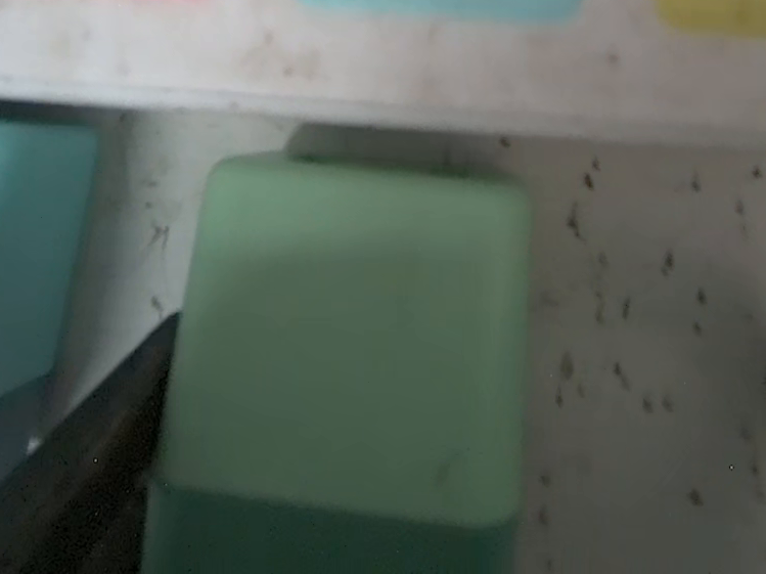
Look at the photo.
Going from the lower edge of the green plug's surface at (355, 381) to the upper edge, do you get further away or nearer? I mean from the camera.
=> Nearer
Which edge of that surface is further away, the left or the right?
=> Left
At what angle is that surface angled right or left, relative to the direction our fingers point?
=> Left by 5 degrees
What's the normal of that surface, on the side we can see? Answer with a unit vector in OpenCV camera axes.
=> x=-0.20, y=0.17, z=-0.97
